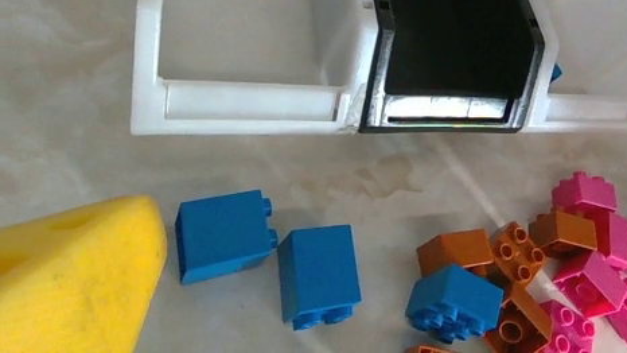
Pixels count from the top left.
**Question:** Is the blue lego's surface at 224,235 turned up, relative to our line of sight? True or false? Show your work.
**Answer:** Normal (right, down, forward): x=0.24, y=-0.34, z=-0.91
Result: true

